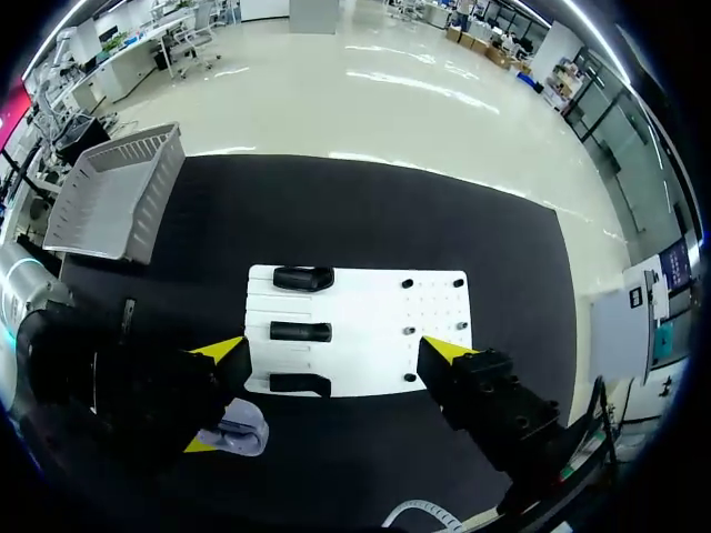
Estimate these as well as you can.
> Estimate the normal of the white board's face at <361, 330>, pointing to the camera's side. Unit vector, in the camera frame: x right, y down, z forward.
x=0.17, y=-0.29, z=-0.94
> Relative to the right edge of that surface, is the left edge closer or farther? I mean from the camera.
closer
